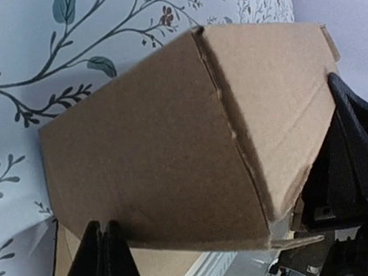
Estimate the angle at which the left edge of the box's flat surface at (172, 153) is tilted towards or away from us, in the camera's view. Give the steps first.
Normal (right, down, forward): x=-0.58, y=0.24, z=-0.78
Result: Away from us by 40 deg.
